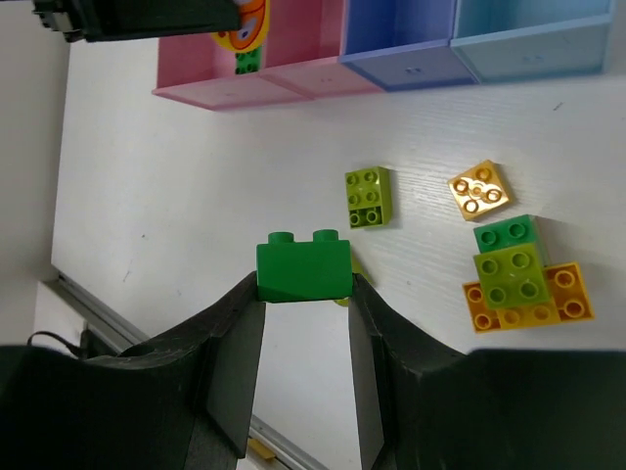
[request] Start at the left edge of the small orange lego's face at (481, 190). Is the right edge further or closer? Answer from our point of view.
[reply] Closer.
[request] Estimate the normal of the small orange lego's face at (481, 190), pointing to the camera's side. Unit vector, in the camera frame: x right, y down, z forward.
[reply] [-0.61, 0.01, -0.79]
